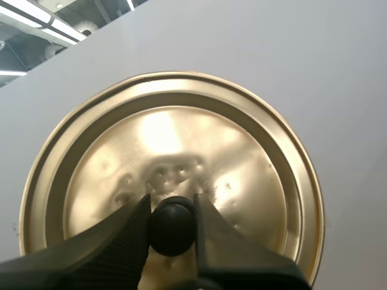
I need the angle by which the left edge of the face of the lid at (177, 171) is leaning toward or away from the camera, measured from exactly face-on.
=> Away from the camera by 6°
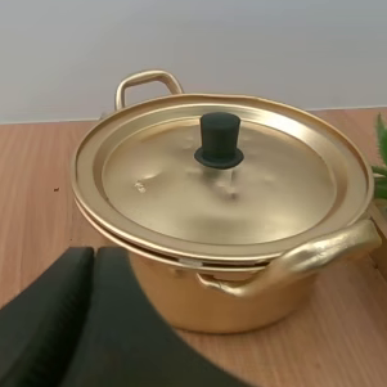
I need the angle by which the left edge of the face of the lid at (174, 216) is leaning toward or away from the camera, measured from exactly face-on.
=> Toward the camera by 1°
